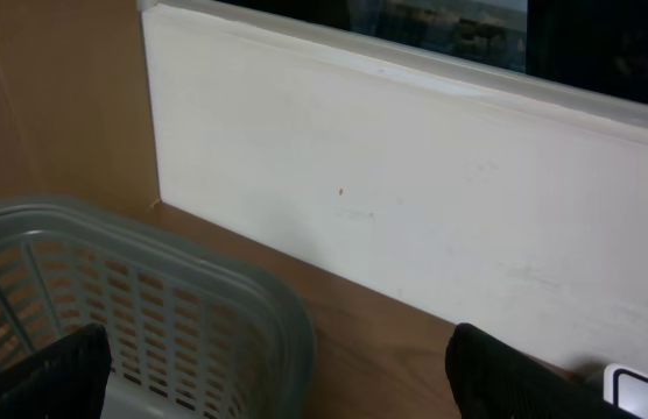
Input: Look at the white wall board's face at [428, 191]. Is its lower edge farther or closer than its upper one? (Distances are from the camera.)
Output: farther
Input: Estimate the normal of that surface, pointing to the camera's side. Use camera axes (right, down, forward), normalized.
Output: (-0.32, 0.54, -0.78)
